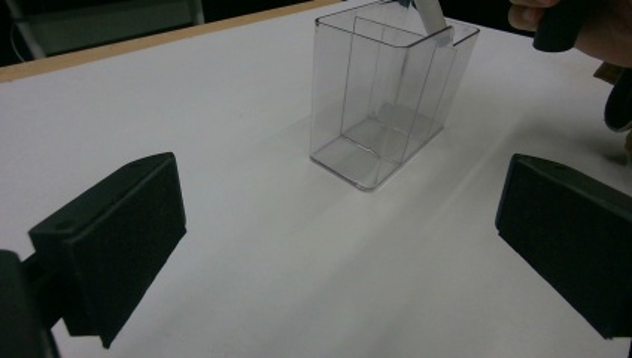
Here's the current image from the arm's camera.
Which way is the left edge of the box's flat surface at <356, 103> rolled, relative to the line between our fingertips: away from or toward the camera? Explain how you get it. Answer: Normal (right, down, forward): (-0.59, 0.53, -0.60)
Line between the fingertips: (1.00, 0.00, 0.00)
Result: away from the camera
